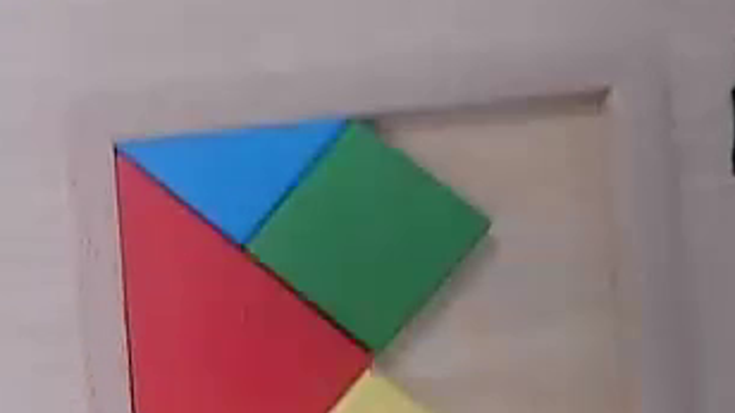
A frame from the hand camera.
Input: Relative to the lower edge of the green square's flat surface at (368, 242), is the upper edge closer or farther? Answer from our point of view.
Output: Farther
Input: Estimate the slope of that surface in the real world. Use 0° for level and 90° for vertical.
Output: 2°
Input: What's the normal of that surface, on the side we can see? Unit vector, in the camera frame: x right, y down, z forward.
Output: [0.21, -0.18, -0.96]
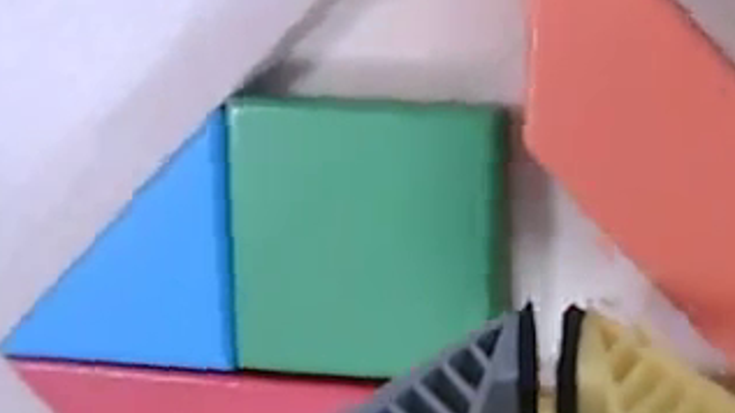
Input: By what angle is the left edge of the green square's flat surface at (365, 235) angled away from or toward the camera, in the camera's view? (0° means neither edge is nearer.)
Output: Away from the camera by 20°
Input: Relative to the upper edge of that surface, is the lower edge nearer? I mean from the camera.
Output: No
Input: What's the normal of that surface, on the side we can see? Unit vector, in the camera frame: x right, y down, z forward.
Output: [-0.33, 0.16, -0.93]
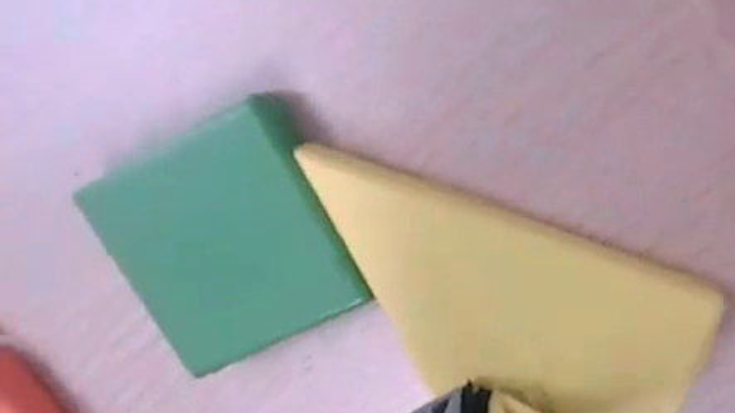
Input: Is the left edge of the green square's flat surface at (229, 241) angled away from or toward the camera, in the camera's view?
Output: Away from the camera
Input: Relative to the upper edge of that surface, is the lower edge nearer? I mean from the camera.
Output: No
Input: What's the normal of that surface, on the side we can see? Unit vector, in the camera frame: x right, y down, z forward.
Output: [-0.27, 0.29, -0.92]
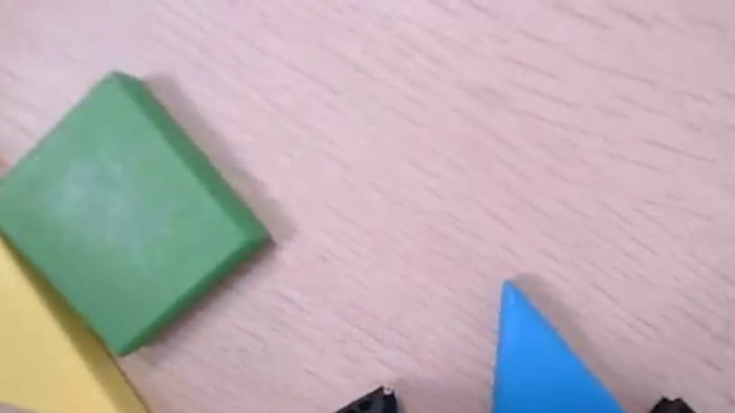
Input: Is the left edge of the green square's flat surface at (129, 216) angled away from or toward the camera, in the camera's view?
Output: Away from the camera
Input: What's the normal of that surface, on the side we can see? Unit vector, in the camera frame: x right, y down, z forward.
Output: [-0.18, 0.05, -0.98]
